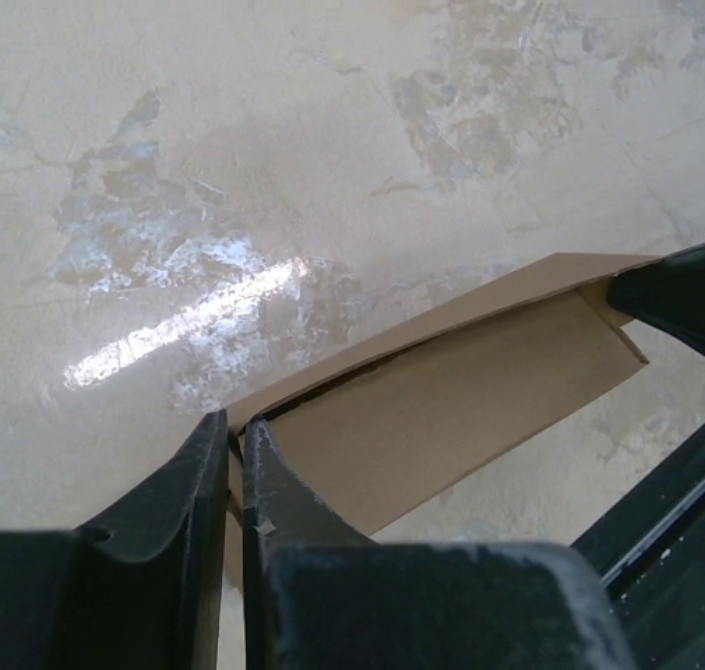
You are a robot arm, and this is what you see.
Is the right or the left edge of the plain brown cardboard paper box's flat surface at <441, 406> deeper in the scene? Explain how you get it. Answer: Normal (right, down, forward): [0.42, -0.26, -0.87]
Result: right
